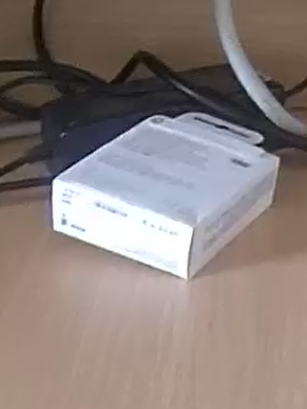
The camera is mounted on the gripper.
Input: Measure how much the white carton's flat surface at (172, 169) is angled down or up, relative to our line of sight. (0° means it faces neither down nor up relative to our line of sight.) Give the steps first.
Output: Normal (right, down, forward): (0.03, -0.84, -0.54)
Result: 60 deg up
